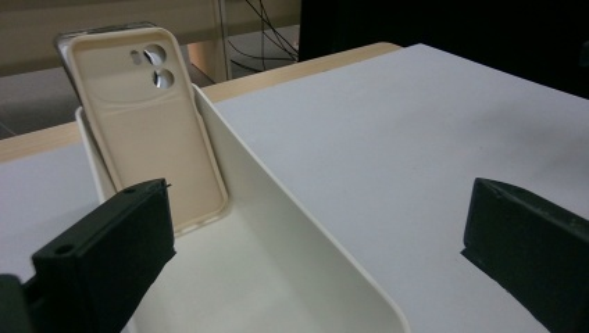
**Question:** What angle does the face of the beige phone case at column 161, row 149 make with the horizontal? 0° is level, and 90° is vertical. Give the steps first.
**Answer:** Normal (right, down, forward): [0.38, -0.01, -0.93]
Up: [0.03, -0.76, -0.65]
Result: 52°.

